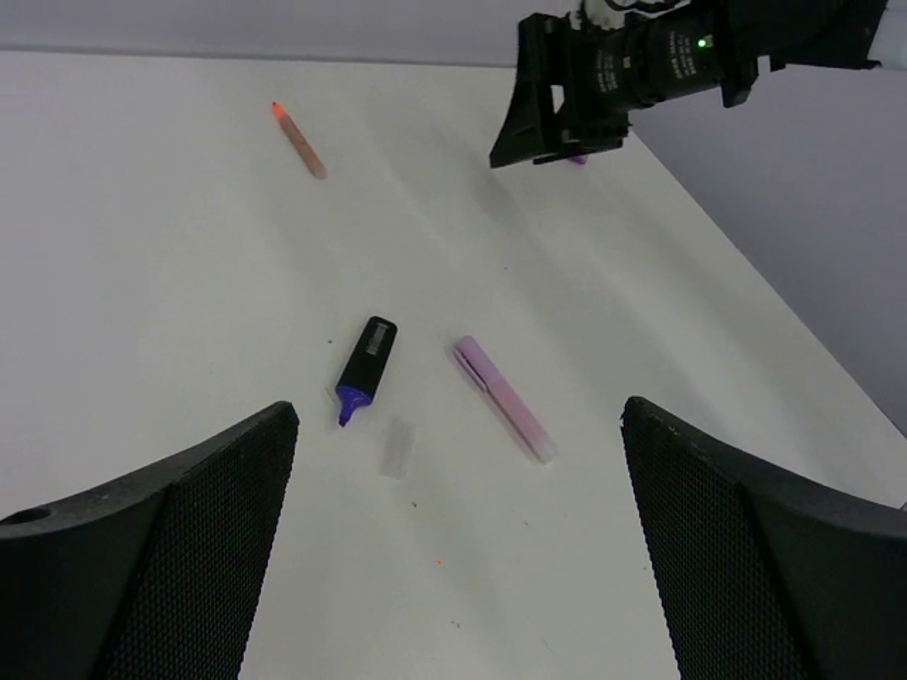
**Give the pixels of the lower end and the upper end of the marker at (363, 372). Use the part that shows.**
(339, 425) and (386, 320)

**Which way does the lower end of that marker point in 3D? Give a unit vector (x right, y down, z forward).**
[-0.24, 0.73, -0.64]

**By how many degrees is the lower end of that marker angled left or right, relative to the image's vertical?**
Left by 24 deg.

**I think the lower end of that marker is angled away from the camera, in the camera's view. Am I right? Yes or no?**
No.

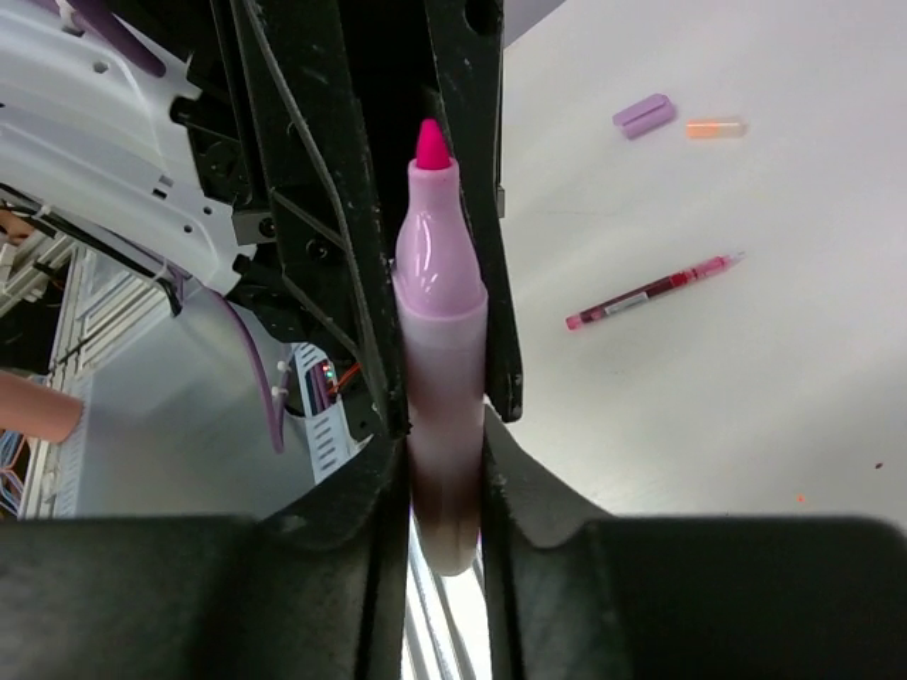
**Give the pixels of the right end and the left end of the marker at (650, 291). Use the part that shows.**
(743, 254) and (567, 325)

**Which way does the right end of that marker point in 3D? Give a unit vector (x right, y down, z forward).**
[0.86, -0.37, -0.36]

